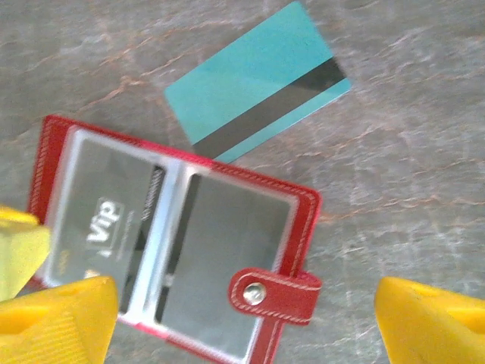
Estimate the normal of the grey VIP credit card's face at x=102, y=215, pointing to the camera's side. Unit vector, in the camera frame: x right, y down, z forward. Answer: x=-0.26, y=0.02, z=-0.96
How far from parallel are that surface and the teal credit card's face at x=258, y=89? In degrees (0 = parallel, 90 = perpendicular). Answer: 4°
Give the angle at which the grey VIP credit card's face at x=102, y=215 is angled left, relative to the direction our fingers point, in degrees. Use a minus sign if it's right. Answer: 16
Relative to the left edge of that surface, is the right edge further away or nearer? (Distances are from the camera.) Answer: nearer
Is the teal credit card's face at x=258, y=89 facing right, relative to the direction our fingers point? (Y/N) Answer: N
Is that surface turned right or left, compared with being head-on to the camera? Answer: left
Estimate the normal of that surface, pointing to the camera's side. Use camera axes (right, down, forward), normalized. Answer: x=-0.19, y=0.03, z=-0.98
